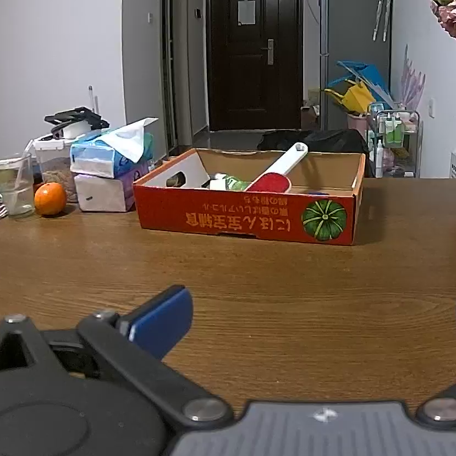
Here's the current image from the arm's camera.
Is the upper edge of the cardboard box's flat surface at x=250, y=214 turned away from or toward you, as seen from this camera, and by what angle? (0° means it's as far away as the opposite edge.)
26° toward.

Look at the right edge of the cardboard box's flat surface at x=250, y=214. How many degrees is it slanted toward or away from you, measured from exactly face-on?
19° toward.

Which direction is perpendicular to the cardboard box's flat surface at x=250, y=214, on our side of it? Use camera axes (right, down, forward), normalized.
(-0.34, 0.44, -0.83)

